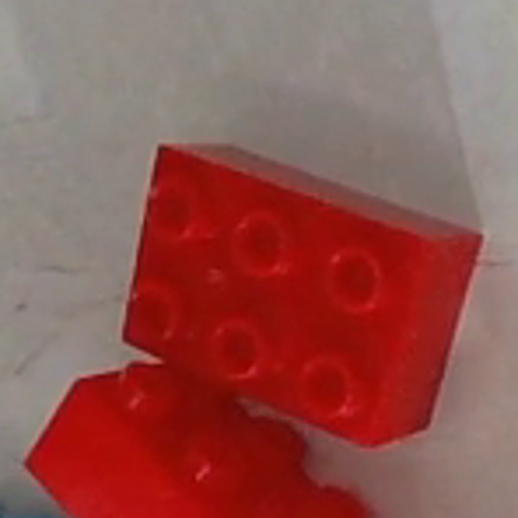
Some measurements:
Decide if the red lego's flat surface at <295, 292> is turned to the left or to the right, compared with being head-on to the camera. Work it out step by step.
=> Normal (right, down, forward): (-0.51, -0.01, -0.86)
Result: Left
